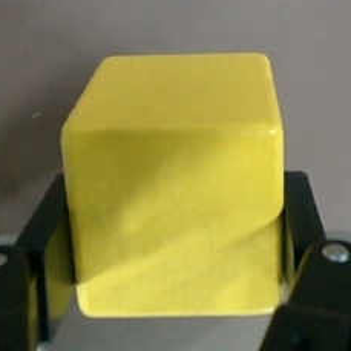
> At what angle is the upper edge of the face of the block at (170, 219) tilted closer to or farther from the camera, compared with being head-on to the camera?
Closer by 33°.
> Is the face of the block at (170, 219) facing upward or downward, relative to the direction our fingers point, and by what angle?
Down by 5°.
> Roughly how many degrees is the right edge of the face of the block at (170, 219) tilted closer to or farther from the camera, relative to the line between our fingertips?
Closer by 2°.
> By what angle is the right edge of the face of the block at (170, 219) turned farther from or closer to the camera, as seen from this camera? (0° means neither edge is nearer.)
Closer by 6°.
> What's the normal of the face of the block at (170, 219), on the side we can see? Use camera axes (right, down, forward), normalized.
(-0.08, 0.48, -0.87)
